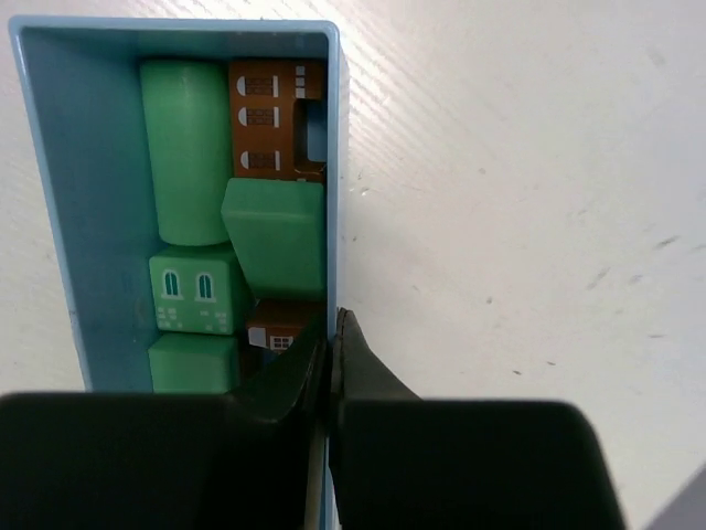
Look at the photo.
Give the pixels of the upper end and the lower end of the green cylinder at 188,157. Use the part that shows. 184,60 and 191,246
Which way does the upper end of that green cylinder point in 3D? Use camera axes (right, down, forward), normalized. (0.09, -0.94, -0.33)
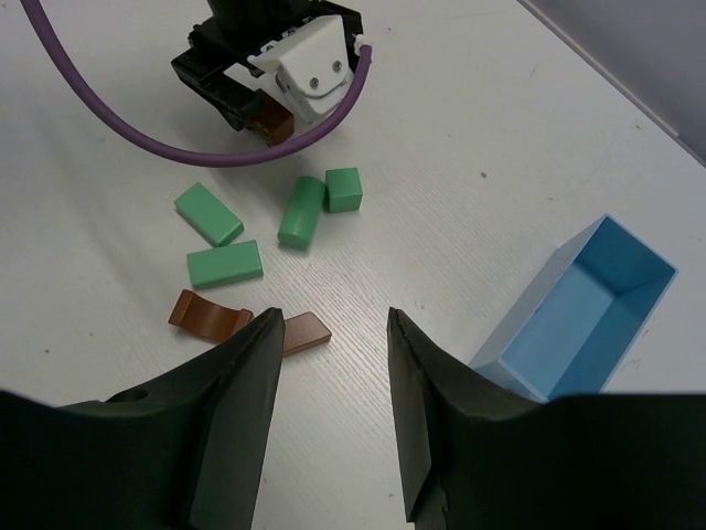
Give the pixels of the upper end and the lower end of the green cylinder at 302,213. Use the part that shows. 312,177 and 292,248
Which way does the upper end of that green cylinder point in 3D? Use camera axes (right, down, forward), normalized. (0.21, -0.92, 0.34)
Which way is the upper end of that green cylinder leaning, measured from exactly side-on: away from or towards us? away from us
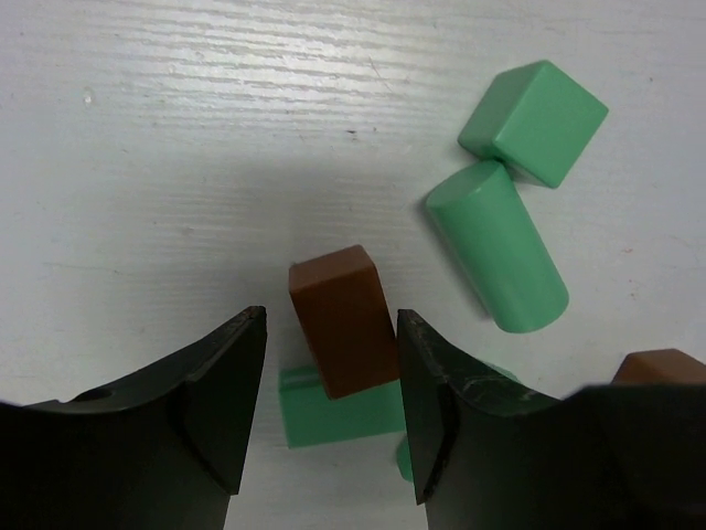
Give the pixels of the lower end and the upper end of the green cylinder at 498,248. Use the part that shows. 540,327 and 456,172
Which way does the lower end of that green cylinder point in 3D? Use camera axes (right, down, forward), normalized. (0.54, 0.78, 0.31)
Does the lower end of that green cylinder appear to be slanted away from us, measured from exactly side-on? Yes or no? yes
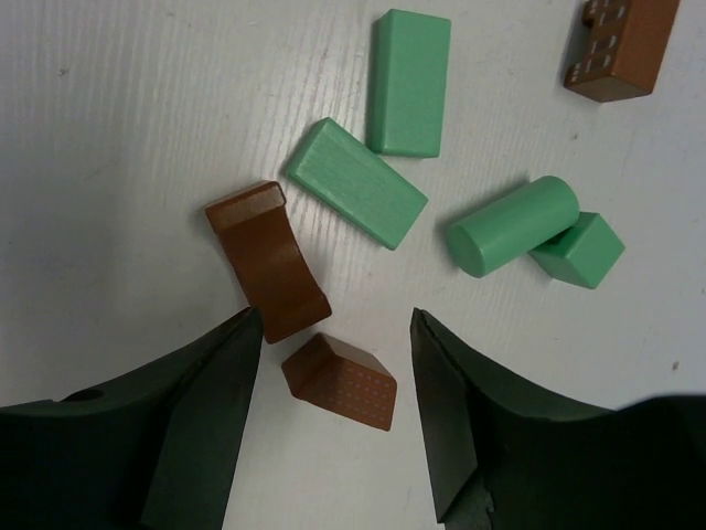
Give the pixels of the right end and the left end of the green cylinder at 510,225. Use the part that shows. 573,191 and 452,257
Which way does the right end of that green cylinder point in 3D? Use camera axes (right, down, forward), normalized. (0.87, -0.45, 0.18)
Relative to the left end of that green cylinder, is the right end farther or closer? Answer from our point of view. farther
